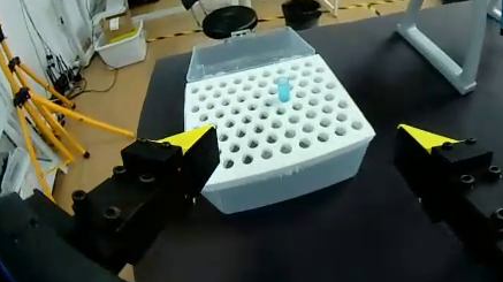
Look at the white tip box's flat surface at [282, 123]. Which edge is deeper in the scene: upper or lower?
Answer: the upper edge
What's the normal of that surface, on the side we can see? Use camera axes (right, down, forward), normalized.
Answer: (-0.14, -0.56, -0.81)
